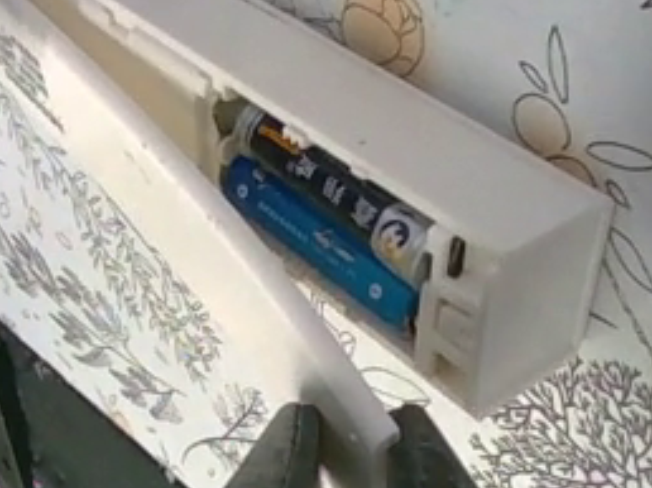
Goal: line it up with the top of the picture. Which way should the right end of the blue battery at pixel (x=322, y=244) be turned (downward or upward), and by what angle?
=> Turn it up by 37°
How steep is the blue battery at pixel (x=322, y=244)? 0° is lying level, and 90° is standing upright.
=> 3°
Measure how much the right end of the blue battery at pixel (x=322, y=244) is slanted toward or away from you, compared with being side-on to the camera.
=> Toward by 31°
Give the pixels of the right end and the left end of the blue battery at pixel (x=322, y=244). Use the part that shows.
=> (x=419, y=318) and (x=224, y=170)
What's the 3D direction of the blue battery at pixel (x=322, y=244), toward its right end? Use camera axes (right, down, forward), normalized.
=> [0.68, 0.52, -0.51]
